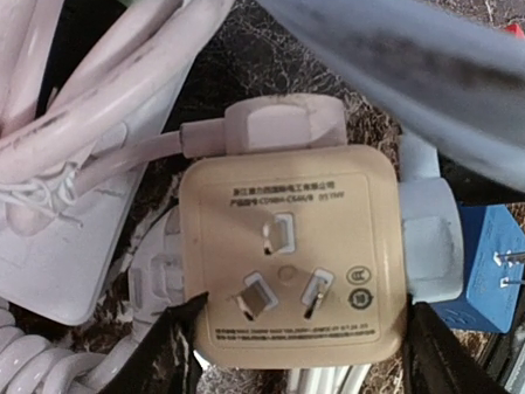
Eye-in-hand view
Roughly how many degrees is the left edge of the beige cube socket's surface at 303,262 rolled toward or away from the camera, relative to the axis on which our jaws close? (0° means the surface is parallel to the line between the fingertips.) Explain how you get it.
Normal (right, down, forward): x=-0.16, y=-0.05, z=-0.99
Line between the fingertips: x=0.99, y=-0.01, z=-0.11
Result: Away by 3 deg
